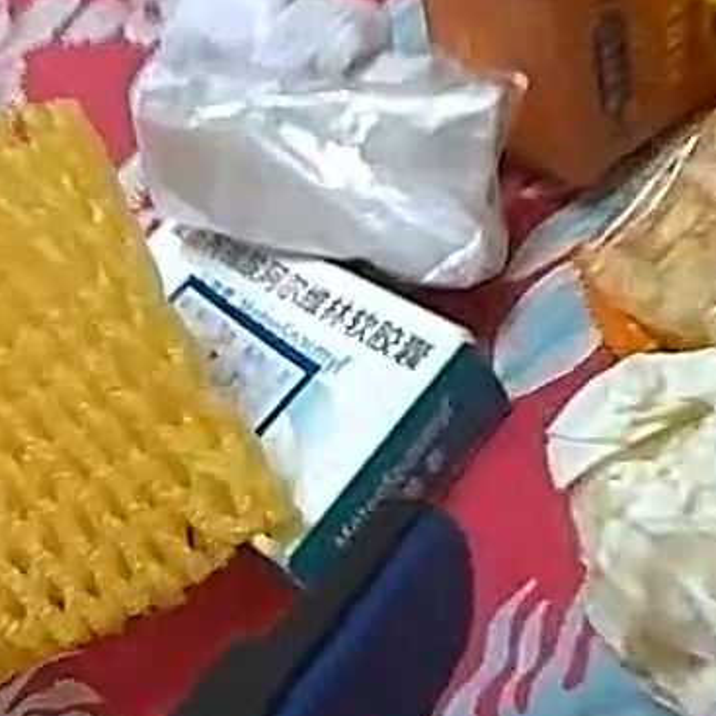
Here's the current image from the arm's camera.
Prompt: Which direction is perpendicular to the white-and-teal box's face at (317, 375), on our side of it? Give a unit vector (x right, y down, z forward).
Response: x=-0.45, y=-0.60, z=-0.66

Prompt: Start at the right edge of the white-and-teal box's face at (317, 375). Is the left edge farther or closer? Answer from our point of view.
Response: farther

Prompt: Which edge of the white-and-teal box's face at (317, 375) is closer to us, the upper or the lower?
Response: lower

